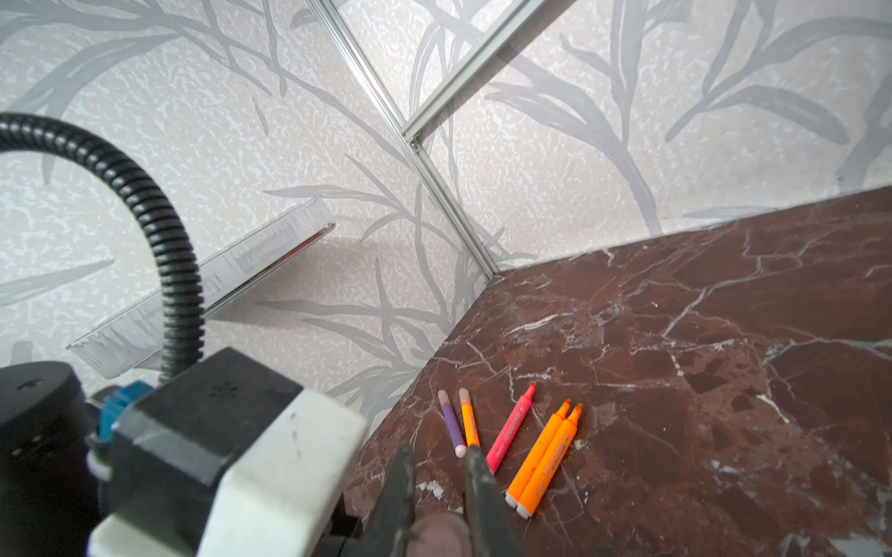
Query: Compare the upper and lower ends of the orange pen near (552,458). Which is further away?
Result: The upper end
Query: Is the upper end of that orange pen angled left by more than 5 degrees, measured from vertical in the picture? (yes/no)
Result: No
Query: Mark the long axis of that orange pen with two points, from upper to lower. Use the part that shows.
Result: (581,404) and (521,516)
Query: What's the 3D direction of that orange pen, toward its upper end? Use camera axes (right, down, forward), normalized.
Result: [0.64, -0.62, 0.46]
